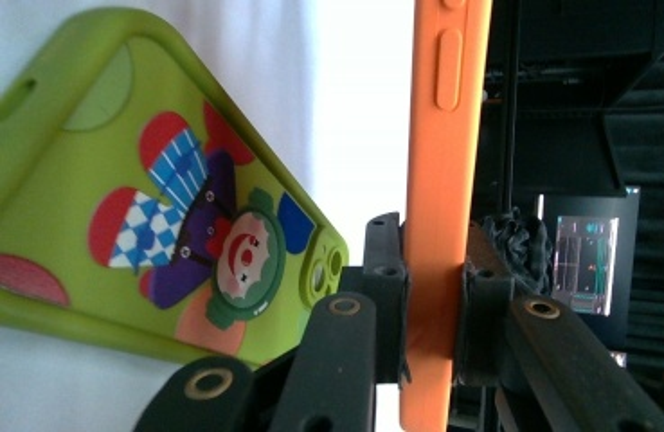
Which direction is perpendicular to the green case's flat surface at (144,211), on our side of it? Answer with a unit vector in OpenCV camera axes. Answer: x=0.90, y=0.06, z=-0.42
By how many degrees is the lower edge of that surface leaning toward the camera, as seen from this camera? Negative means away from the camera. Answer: -4
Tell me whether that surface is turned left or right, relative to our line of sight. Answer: Right
